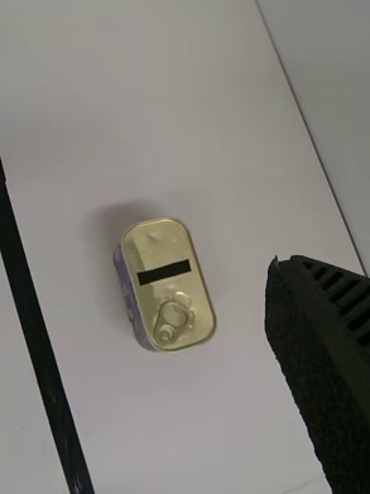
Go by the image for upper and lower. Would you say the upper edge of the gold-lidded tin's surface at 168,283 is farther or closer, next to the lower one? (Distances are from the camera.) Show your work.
Normal (right, down, forward): (0.30, -0.22, -0.93)
Result: farther

